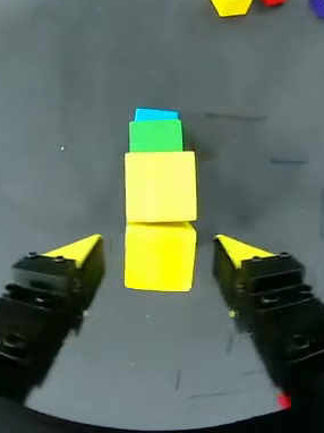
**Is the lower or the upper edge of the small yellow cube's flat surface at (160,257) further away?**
The lower edge.

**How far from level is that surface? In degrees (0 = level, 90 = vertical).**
2°.

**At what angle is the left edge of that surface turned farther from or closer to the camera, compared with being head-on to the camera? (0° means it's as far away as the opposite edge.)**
1° farther from the camera.

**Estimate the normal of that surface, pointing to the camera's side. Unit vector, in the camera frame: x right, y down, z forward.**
[-0.01, 0.17, -0.99]

